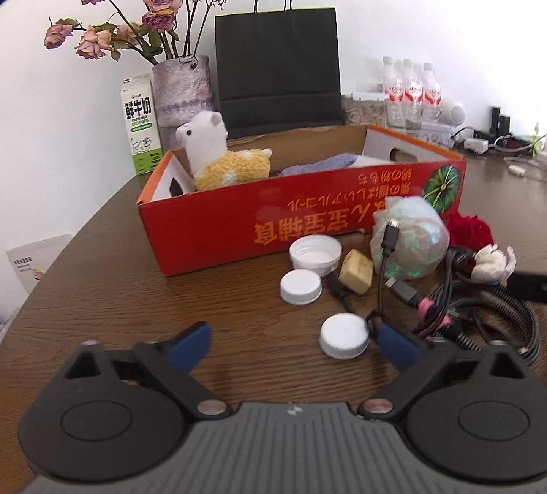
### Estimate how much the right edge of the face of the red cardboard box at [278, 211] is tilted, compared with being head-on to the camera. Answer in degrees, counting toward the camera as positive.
-16

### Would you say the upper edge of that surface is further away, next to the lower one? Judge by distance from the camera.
No.

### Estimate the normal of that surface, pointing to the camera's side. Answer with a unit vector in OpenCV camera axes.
x=0.23, y=0.55, z=-0.80

